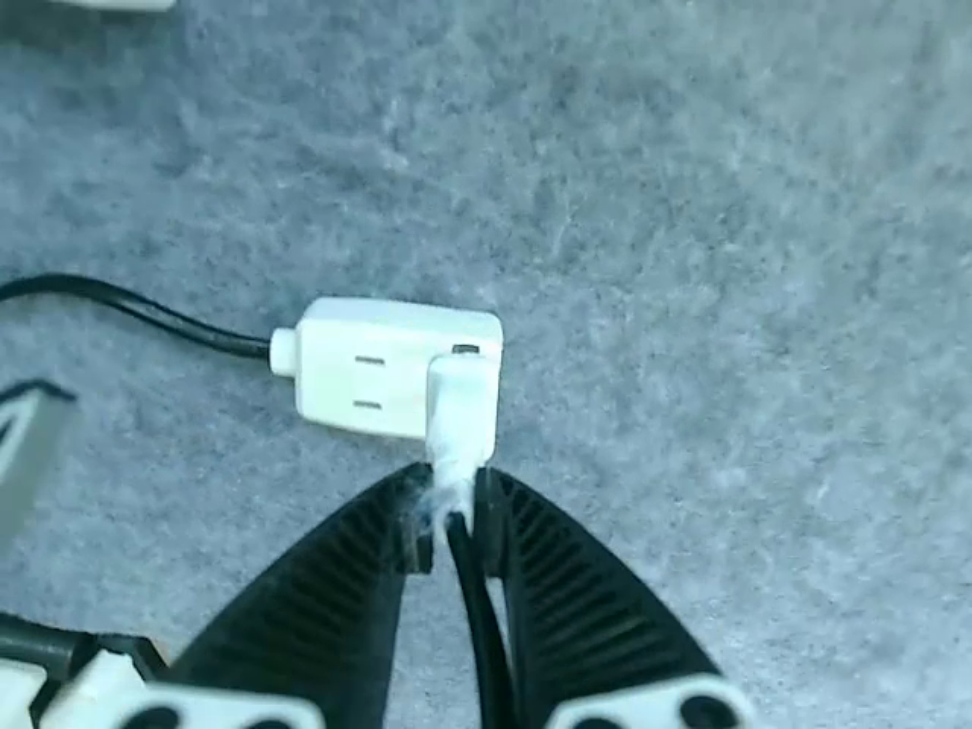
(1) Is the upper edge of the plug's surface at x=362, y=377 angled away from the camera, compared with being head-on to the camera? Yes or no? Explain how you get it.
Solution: Normal (right, down, forward): (-0.12, 0.38, -0.92)
Result: no
